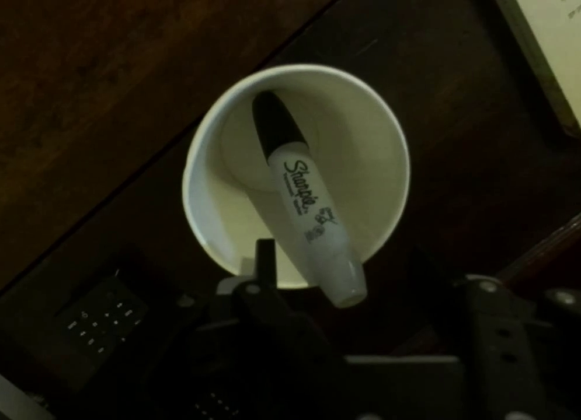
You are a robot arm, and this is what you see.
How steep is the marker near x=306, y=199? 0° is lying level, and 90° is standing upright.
55°
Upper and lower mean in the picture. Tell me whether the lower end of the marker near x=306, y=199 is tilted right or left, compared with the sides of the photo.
right
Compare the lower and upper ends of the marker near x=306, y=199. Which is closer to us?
the lower end
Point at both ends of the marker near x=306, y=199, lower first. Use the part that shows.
x=351, y=306 and x=262, y=92
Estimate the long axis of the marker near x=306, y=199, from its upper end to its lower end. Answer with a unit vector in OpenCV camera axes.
x=0.29, y=0.75, z=-0.59
